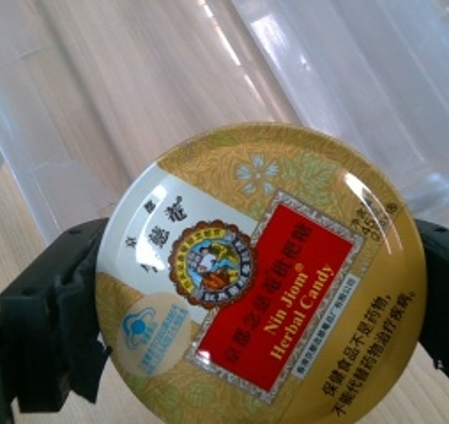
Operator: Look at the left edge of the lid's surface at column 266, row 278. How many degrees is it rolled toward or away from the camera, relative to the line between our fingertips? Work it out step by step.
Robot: Normal (right, down, forward): x=0.00, y=0.05, z=-1.00
Line between the fingertips: x=1.00, y=0.01, z=0.02
Result: Away from the camera by 1°
